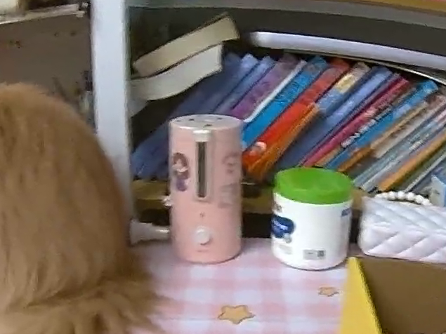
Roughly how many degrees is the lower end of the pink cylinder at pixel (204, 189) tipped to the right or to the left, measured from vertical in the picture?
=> 3° to the right
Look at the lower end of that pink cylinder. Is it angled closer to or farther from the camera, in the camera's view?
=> Farther from the camera
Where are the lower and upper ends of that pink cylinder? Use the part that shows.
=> (208, 264) and (200, 114)
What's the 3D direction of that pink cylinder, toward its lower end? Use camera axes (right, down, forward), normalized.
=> (0.04, 0.96, 0.29)
